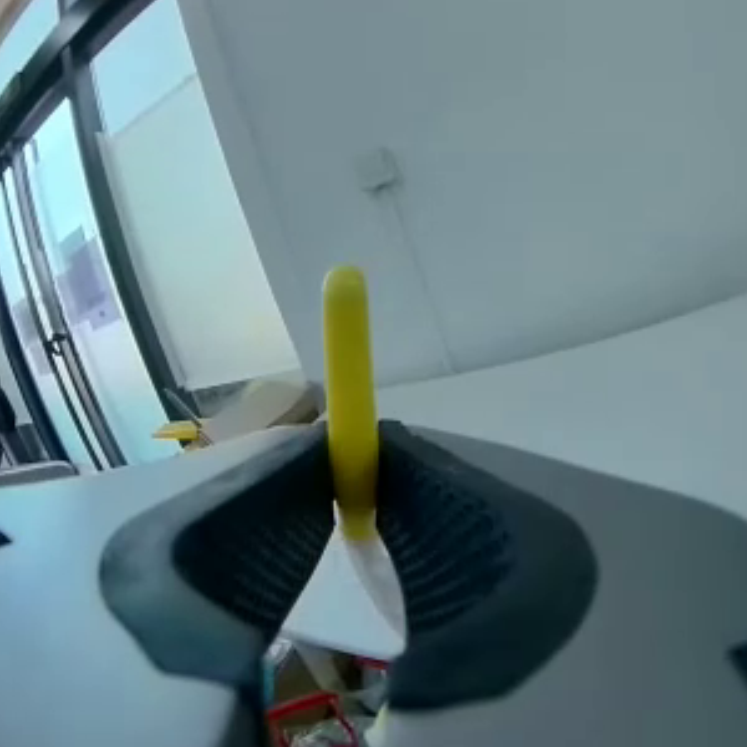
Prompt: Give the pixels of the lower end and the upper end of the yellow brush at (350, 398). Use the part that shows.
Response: (357, 539) and (345, 267)

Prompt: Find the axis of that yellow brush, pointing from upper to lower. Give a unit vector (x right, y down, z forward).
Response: (0.04, 0.96, 0.27)

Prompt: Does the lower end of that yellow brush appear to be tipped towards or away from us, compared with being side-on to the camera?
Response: Away.

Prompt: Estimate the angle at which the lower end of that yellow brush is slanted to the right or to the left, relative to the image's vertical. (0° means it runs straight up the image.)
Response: Right by 3 deg.

